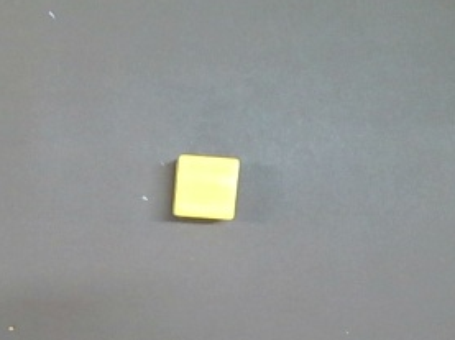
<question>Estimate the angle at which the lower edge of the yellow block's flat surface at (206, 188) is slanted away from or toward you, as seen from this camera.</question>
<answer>Toward by 1 deg.</answer>
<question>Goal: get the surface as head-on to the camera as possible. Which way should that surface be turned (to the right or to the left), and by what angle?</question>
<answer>Turn it left by 3 deg.</answer>
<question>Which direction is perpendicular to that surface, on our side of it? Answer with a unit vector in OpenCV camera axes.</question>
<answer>(0.08, -0.05, -1.00)</answer>
